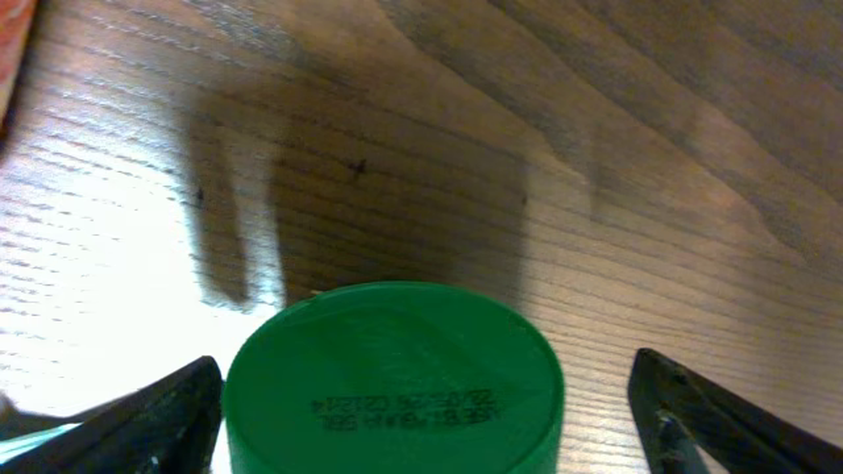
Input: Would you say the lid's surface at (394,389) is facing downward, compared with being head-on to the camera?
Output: no
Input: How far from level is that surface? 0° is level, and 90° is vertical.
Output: 85°
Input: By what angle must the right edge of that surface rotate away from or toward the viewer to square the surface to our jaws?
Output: turn it toward the viewer by 1°
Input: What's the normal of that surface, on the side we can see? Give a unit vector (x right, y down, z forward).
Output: [0.02, -0.90, -0.43]
